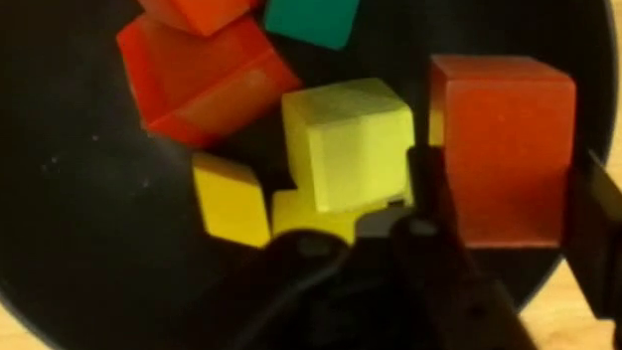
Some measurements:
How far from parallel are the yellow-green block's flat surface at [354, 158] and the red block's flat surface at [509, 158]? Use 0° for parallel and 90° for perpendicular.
14 deg.

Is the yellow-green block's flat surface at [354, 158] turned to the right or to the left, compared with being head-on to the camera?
Right.

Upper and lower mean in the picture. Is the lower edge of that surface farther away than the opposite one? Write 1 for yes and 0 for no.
1

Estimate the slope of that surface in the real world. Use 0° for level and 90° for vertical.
8 deg.

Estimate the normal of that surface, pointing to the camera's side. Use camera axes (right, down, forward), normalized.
(0.23, 0.32, -0.92)

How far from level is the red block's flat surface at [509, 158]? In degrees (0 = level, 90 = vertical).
7 deg.

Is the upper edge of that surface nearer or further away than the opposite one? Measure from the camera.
Nearer.

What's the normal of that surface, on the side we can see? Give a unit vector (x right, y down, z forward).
(0.00, 0.24, -0.97)

